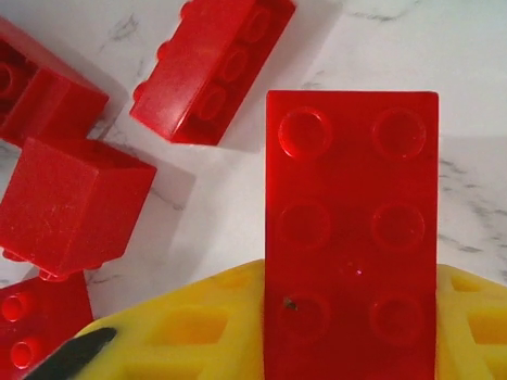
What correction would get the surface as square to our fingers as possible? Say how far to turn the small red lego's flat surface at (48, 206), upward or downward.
turn it 30 deg down
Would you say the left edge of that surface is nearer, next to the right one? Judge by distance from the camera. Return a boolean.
false
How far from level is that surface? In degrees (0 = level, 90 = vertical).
1 deg
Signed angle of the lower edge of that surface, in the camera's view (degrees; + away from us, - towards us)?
4
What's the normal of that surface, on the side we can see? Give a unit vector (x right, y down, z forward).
(-0.37, 0.05, -0.93)
